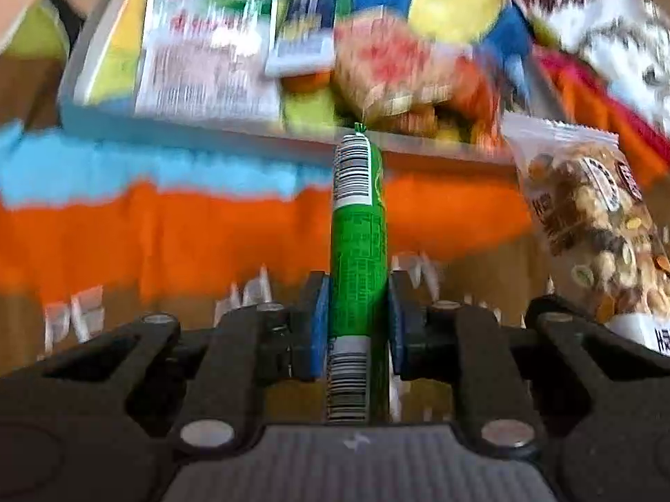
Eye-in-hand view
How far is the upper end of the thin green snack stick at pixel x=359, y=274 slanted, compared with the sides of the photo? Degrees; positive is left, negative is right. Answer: 0
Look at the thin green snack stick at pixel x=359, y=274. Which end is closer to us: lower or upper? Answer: The lower end.
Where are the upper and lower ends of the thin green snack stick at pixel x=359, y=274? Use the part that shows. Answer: x=359, y=125 and x=359, y=423
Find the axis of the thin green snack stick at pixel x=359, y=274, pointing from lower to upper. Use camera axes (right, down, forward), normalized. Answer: (0.03, -0.75, 0.66)
